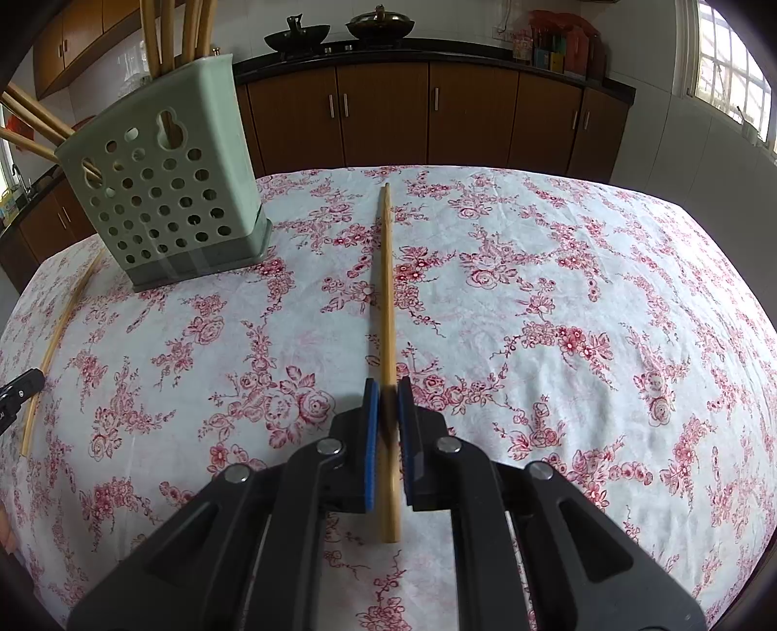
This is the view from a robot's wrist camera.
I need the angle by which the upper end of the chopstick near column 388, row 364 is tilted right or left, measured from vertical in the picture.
left by 1°
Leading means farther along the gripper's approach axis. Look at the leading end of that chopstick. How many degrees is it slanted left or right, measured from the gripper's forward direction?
0°
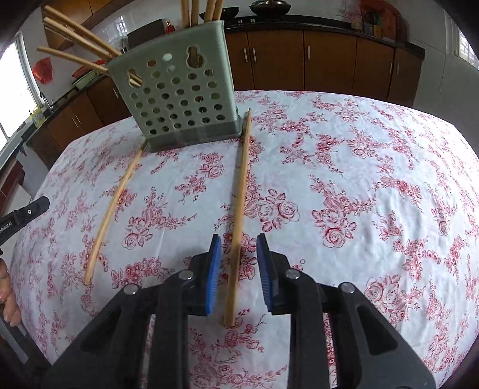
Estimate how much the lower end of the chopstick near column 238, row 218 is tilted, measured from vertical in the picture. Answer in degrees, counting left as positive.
6
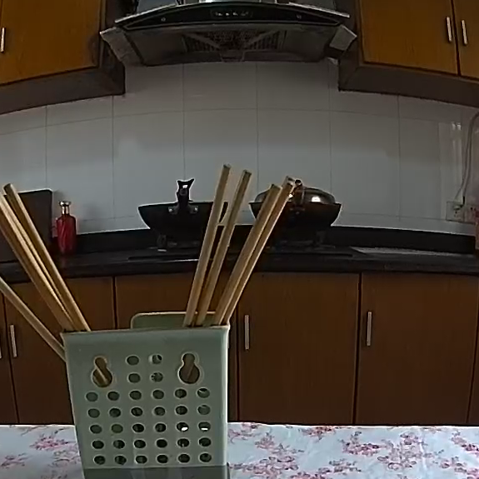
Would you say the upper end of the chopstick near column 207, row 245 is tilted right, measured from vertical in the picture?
yes
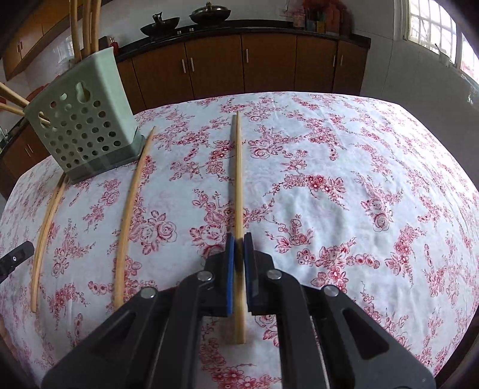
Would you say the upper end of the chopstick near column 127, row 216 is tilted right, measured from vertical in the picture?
yes
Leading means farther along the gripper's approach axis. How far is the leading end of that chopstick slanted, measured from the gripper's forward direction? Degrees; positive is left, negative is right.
12
